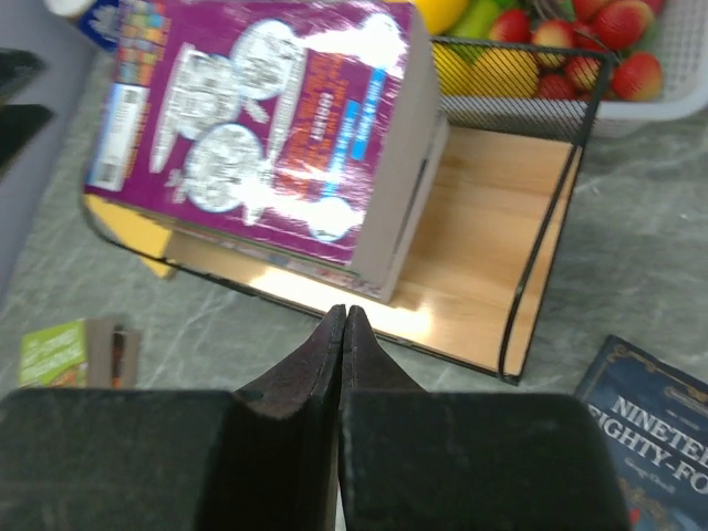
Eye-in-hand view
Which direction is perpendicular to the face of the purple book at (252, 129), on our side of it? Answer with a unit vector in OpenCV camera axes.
x=-0.37, y=-0.08, z=-0.93
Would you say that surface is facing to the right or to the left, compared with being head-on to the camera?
To the left
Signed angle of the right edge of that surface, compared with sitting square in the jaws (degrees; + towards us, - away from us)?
20
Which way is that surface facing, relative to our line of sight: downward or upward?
Upward
